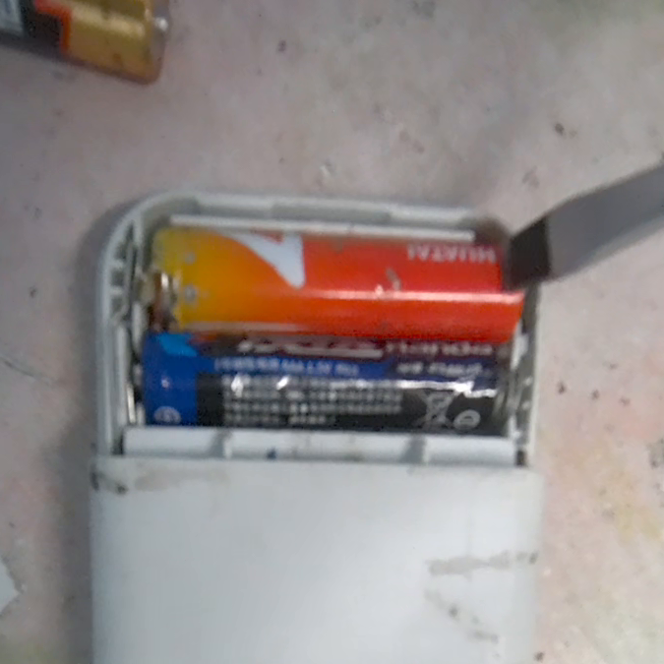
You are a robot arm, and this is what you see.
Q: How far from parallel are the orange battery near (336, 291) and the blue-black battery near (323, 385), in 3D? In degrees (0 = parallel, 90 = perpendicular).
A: 1 degree
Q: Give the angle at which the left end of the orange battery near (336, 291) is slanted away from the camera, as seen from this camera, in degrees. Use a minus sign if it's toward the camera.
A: -8
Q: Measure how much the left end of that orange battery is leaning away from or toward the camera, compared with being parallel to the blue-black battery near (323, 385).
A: away by 1 degree
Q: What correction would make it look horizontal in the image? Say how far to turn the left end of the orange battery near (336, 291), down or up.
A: turn it down by 1 degree
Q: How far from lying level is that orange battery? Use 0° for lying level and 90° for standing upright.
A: 2 degrees
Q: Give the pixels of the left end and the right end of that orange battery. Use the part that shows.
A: (152, 287) and (524, 296)
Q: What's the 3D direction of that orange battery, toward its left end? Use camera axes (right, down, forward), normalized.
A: [-0.99, -0.02, -0.13]
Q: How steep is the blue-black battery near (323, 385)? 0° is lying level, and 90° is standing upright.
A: 3 degrees
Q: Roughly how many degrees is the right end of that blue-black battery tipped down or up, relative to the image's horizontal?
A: down by 1 degree
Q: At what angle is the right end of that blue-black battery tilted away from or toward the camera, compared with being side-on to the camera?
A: away by 9 degrees
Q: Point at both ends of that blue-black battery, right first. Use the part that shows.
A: (510, 389) and (137, 381)
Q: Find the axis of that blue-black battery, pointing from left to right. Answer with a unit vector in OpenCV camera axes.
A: [0.99, 0.03, 0.15]
